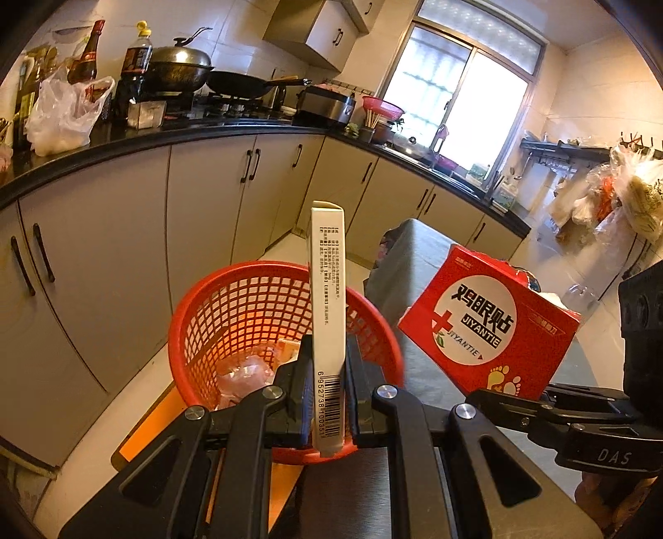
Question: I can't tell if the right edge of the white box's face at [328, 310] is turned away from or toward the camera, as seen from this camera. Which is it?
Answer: Away.

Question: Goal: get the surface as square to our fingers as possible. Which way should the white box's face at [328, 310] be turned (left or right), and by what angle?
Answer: Turn it left by 10 degrees.

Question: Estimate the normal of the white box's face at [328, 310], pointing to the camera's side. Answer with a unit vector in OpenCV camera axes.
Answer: x=0.19, y=-0.06, z=-0.98

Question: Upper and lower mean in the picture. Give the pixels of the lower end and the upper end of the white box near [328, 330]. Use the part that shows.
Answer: [329, 457] and [327, 201]

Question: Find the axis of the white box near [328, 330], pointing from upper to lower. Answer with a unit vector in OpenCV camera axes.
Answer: x=0.01, y=1.00, z=-0.04

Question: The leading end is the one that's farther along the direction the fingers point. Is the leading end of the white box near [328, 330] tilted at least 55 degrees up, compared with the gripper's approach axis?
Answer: Yes.

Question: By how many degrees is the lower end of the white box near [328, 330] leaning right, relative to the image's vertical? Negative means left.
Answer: 1

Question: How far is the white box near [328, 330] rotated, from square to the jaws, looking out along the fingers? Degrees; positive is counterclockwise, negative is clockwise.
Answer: 1

